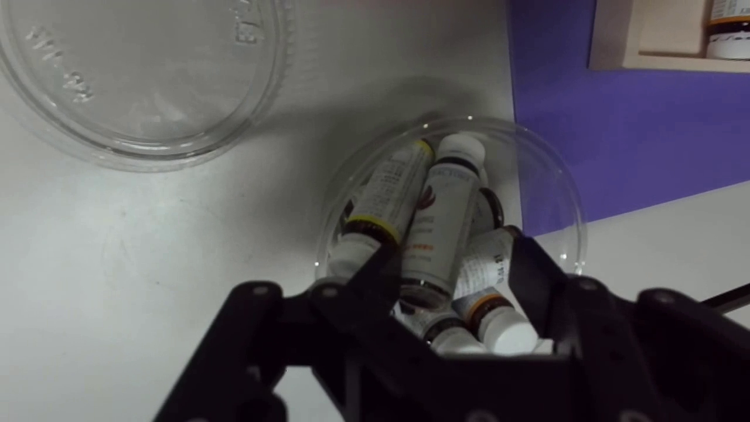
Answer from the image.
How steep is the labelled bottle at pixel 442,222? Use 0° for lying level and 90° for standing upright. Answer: 41 degrees
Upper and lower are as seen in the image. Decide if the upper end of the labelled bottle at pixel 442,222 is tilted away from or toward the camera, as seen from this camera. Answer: away
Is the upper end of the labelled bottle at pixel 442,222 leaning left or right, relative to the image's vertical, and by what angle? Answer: 15 degrees right
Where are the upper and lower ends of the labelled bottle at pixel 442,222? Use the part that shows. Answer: 465,134 and 419,308
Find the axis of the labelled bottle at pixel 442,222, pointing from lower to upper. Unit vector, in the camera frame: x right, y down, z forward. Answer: (0.30, -0.77, 0.57)
